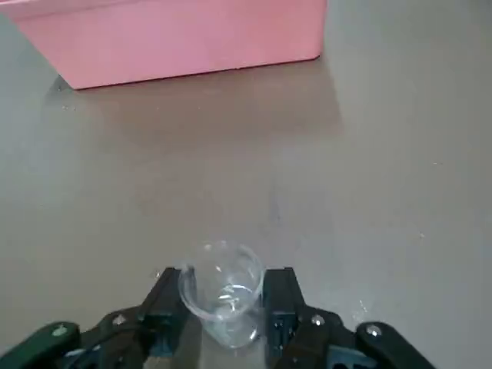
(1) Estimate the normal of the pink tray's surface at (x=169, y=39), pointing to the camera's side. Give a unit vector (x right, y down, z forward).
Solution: (-0.01, 0.85, -0.52)
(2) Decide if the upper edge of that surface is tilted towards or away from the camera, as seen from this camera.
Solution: Towards
